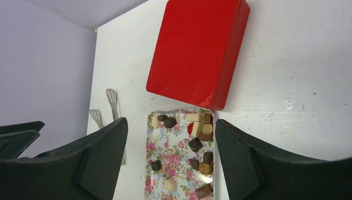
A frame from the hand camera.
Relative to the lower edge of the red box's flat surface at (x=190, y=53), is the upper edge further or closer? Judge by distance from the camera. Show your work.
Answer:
Normal (right, down, forward): x=-0.61, y=-0.12, z=-0.78
Result: further
